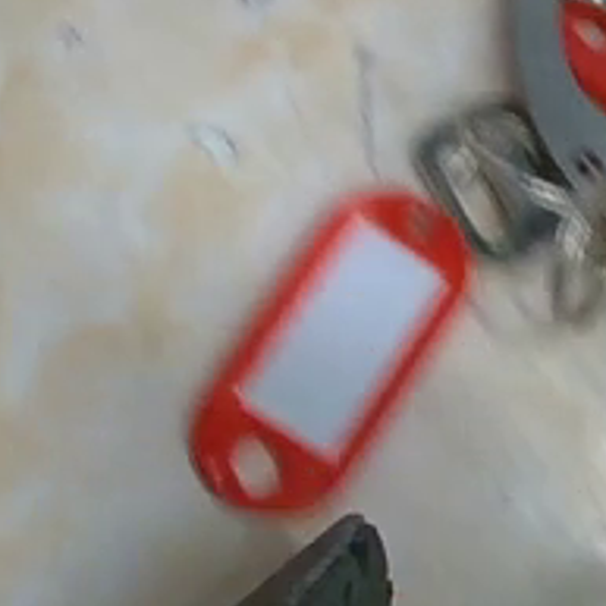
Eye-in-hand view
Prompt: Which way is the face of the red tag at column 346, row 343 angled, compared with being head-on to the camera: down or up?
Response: up

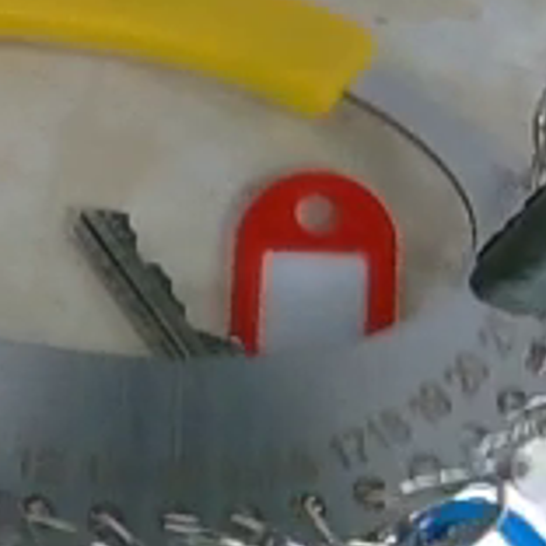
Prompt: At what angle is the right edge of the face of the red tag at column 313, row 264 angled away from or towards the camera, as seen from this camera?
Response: away by 14 degrees

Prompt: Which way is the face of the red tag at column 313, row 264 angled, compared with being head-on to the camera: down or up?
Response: up

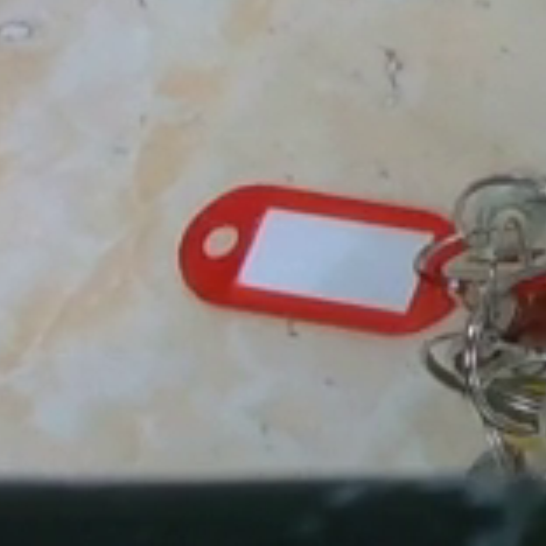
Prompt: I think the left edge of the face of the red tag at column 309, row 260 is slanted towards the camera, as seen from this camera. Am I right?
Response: no

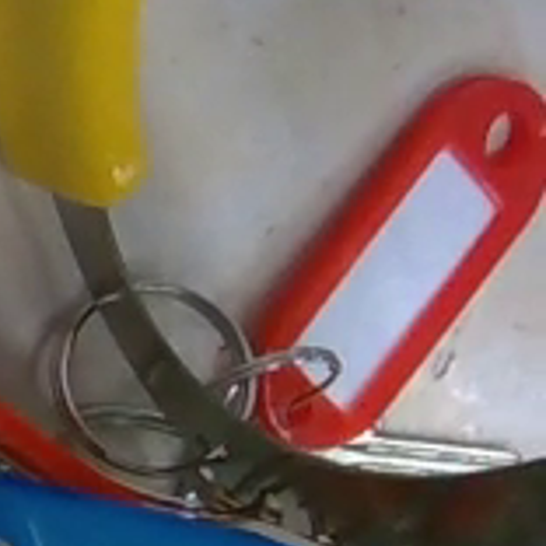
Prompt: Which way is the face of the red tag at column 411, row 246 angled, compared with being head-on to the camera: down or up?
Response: down

